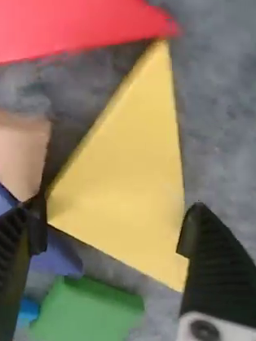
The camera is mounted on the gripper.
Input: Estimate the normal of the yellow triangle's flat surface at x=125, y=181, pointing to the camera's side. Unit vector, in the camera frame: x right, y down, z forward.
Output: (0.10, 0.55, -0.83)
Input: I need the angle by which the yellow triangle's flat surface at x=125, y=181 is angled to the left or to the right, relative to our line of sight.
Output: 6 deg to the right
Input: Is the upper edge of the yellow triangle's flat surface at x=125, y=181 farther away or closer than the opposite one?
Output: closer
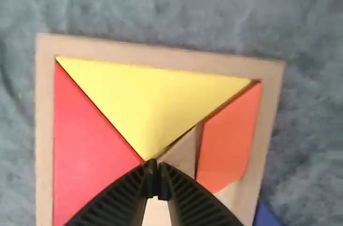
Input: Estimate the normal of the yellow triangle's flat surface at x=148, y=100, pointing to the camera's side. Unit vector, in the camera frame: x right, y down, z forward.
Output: (0.01, 0.19, -0.98)
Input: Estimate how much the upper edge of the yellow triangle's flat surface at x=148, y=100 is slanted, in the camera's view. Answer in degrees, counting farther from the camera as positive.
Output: -8
